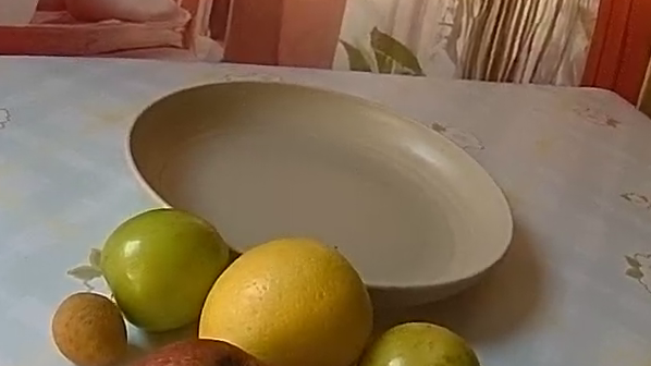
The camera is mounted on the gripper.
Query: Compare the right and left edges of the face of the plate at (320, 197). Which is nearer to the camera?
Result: Left
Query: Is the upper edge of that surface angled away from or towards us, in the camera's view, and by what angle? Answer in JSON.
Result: {"direction": "away", "degrees": 59}
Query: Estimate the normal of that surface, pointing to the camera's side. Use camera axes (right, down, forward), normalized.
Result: [0.23, -0.84, -0.49]
